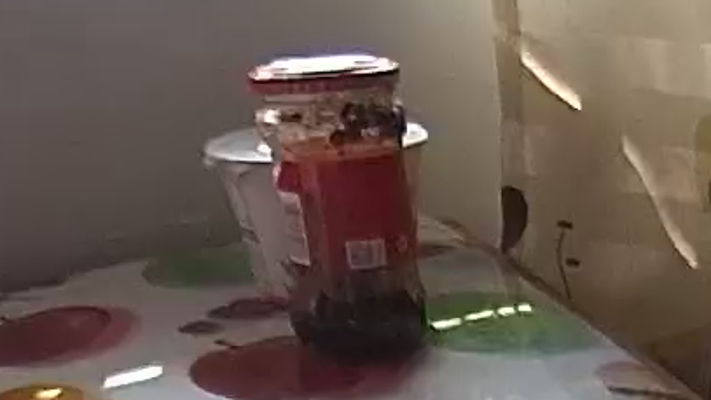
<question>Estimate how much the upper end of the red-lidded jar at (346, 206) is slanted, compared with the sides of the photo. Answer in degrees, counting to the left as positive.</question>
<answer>8</answer>
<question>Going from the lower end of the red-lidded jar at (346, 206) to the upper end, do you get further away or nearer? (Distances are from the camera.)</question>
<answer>nearer</answer>
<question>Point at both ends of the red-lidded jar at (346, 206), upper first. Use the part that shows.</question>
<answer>(320, 54) and (366, 360)</answer>
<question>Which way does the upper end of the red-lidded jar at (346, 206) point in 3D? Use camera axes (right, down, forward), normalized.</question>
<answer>[-0.10, -0.97, -0.23]</answer>
